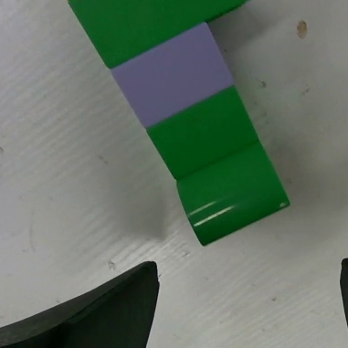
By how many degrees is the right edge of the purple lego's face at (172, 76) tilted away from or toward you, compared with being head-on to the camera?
2° toward
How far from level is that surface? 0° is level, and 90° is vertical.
5°
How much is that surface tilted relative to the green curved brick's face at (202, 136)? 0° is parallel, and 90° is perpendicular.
4°
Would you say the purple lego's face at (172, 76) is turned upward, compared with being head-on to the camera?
no
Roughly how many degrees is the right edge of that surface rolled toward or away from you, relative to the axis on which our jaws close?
10° away
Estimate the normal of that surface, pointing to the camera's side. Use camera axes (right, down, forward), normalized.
[-0.04, 0.39, -0.92]
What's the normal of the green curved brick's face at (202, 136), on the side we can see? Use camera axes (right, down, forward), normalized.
[-0.06, 0.32, -0.94]
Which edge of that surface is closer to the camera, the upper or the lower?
upper
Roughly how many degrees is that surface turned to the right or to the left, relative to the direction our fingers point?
10° right
